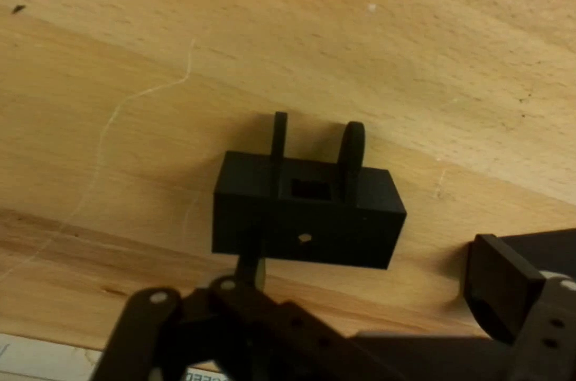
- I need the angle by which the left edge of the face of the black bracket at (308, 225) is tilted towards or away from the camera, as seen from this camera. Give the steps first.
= Normal (right, down, forward): (0.00, 0.52, -0.85)
Result: Towards the camera by 3°
